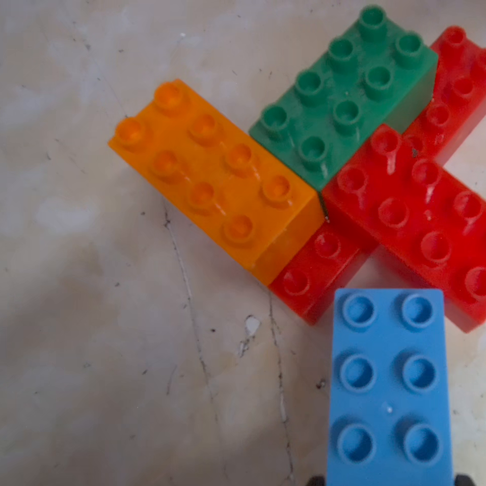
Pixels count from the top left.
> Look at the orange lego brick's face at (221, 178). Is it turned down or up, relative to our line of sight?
Up
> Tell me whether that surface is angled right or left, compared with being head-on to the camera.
Left
